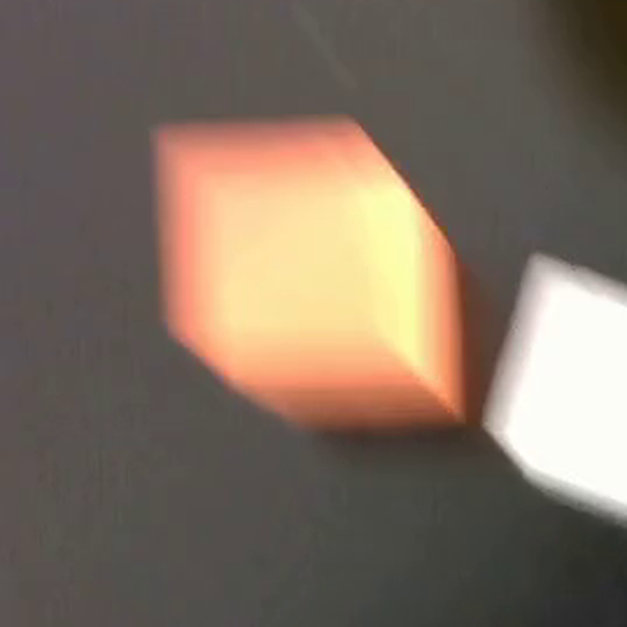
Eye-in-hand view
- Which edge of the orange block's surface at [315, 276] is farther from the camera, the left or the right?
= The left edge
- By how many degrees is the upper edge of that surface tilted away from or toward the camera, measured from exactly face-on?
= Away from the camera by 19°
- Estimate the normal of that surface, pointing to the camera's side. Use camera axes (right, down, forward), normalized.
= (-0.29, -0.29, -0.91)
